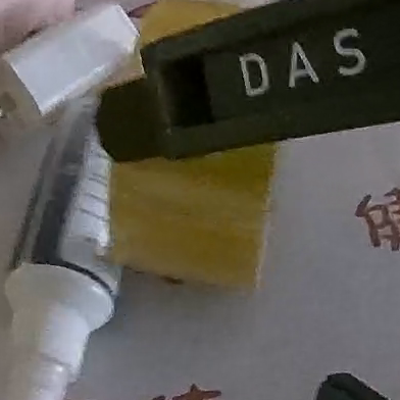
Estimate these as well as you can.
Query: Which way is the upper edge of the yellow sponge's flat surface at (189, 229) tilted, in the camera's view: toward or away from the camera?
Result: toward
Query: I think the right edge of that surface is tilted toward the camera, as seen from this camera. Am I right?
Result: yes
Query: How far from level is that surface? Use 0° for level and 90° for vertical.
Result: 86°
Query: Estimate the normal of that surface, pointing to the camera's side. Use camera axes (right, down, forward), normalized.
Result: x=-0.16, y=0.71, z=-0.68
